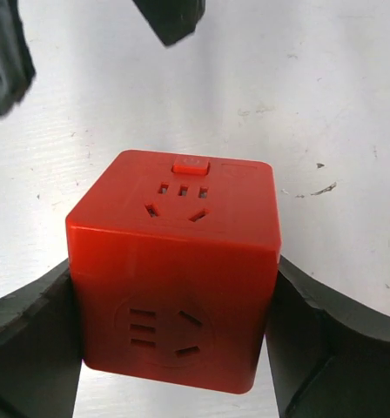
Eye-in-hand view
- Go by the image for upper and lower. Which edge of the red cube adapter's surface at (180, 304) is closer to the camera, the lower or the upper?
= upper
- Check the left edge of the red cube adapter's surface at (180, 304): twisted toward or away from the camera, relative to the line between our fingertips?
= away
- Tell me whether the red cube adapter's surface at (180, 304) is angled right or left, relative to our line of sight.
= left
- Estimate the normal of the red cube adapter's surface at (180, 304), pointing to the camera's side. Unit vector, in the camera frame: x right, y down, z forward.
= (-0.12, 0.43, -0.90)
